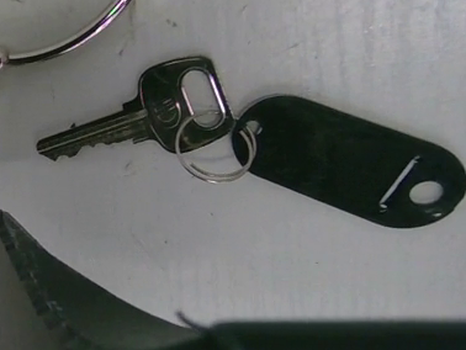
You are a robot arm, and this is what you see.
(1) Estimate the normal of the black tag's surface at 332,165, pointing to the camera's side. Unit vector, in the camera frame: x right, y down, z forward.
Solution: (0.03, 0.37, -0.93)
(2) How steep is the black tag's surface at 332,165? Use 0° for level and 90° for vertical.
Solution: 2 degrees.
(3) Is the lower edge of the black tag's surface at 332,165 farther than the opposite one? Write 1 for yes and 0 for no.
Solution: 1
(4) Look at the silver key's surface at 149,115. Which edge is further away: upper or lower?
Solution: The lower edge.
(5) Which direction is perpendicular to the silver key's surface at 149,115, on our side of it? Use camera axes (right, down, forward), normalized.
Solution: (0.02, 0.31, -0.95)
